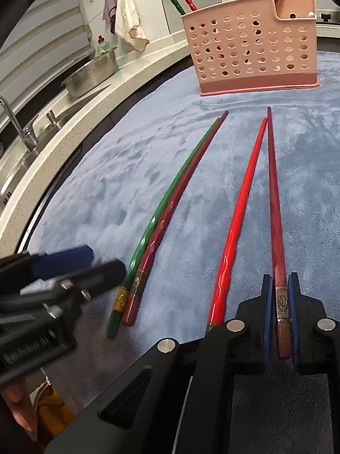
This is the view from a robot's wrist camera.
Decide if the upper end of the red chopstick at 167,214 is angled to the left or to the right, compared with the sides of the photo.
to the right
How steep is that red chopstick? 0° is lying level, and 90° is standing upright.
1 degree
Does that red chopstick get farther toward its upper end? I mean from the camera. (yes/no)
yes
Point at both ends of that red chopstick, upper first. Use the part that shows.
227,111 and 126,324
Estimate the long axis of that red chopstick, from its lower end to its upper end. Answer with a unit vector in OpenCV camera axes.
(0.39, -0.84, 0.39)
